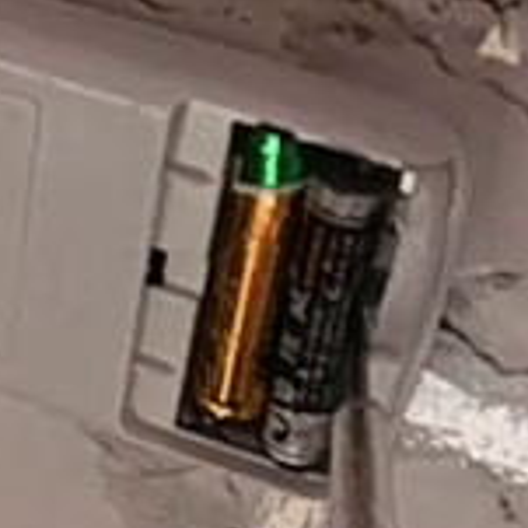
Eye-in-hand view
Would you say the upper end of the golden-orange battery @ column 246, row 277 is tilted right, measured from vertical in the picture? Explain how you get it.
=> Ends: upper column 274, row 129; lower column 218, row 425
Result: Yep
